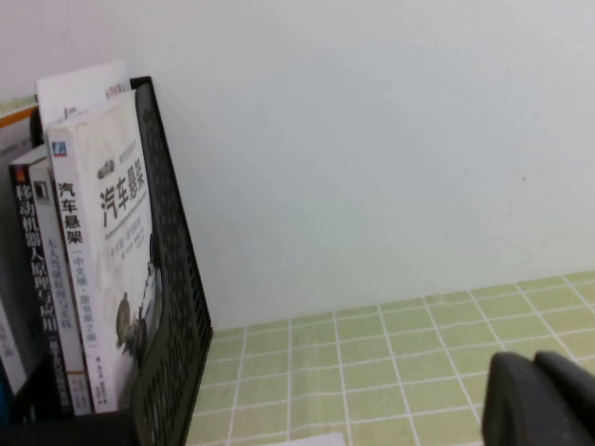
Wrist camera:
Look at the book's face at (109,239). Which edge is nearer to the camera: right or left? The left edge.
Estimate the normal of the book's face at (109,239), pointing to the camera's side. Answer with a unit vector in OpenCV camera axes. x=1.00, y=-0.03, z=-0.03
